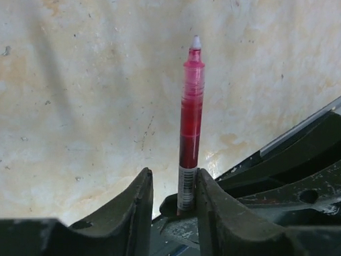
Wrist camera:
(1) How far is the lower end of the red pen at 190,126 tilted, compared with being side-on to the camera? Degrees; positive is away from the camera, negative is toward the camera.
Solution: 30
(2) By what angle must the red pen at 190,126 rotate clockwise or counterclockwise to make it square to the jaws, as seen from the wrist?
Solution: turn it counterclockwise by 3 deg
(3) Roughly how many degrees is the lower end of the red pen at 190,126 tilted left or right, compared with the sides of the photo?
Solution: left by 4 deg
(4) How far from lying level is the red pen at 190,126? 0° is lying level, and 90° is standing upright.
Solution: 7 deg
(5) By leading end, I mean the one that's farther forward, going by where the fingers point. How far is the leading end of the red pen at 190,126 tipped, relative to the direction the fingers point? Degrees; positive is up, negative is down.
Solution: 71
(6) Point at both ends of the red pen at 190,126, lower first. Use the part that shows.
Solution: 184,213 and 197,35
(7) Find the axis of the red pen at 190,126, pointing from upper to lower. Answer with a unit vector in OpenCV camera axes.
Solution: [-0.02, 0.89, 0.46]
